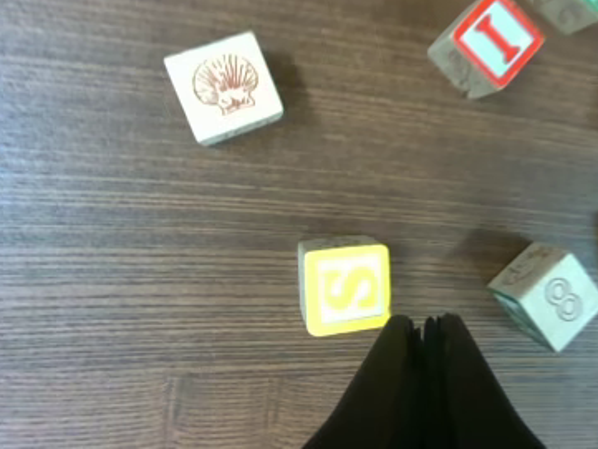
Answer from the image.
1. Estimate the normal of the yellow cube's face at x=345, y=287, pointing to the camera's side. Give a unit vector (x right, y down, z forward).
(0.06, 0.09, -0.99)
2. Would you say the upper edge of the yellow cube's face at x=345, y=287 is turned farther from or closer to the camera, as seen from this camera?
closer to the camera
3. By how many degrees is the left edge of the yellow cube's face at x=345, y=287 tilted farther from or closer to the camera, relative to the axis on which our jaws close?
closer to the camera by 17 degrees
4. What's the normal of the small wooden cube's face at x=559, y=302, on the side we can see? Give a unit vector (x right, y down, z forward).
(0.10, 0.10, -0.99)
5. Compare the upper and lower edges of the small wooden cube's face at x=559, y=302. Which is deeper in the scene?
the lower edge
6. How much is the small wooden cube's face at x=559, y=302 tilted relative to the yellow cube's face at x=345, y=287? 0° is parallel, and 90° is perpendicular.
2 degrees
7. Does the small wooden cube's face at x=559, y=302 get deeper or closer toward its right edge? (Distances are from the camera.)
deeper
